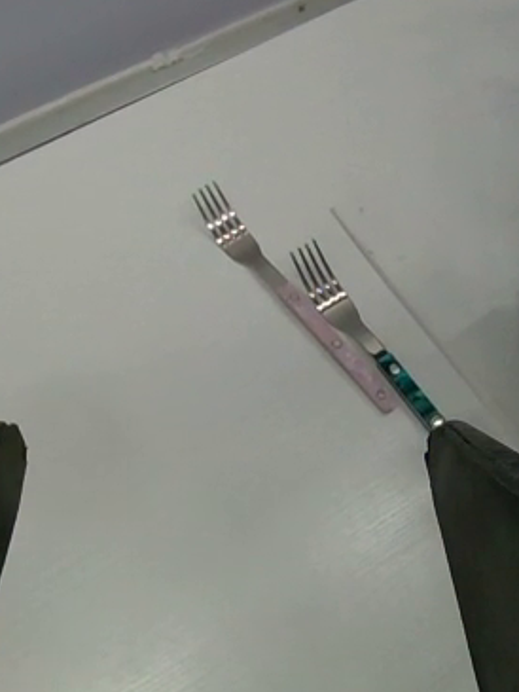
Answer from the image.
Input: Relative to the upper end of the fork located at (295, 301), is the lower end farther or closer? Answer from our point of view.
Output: closer
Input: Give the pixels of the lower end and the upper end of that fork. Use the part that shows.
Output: (396, 407) and (193, 195)
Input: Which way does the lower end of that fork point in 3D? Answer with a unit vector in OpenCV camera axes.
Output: (0.63, 0.70, -0.34)
